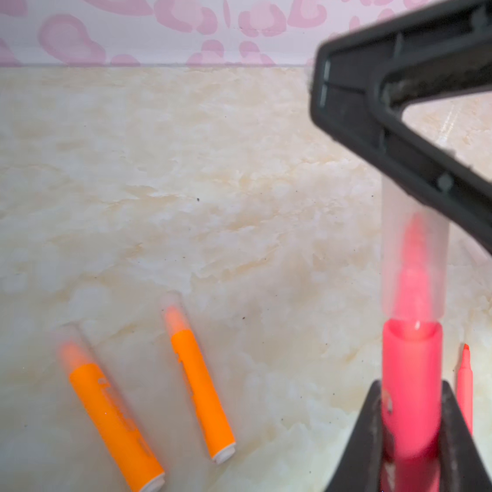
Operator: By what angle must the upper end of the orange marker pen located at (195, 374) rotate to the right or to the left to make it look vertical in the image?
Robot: Turn it 19 deg right.
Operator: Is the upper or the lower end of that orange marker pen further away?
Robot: Upper.
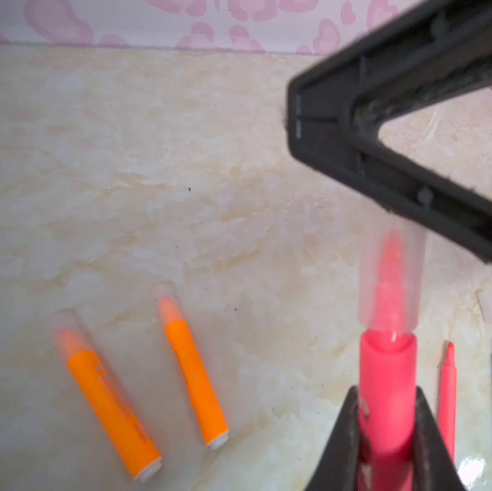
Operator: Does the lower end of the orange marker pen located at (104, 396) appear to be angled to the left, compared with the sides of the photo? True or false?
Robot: False.
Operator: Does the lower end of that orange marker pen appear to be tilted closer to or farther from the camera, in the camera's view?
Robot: Closer.
